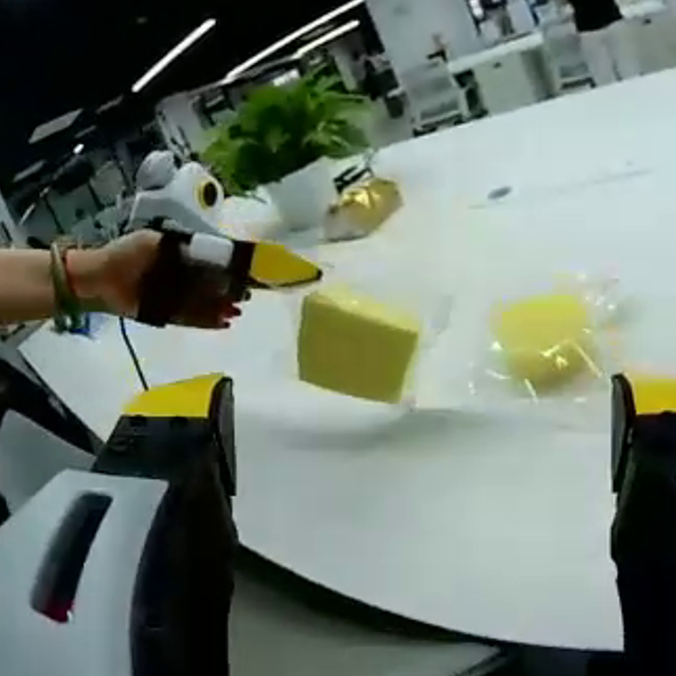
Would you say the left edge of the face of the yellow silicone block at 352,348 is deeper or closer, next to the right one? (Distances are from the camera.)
deeper
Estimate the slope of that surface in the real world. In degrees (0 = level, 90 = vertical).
72 degrees
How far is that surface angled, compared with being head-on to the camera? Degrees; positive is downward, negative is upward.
21
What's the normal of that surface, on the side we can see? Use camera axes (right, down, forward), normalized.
x=-0.28, y=0.33, z=-0.90
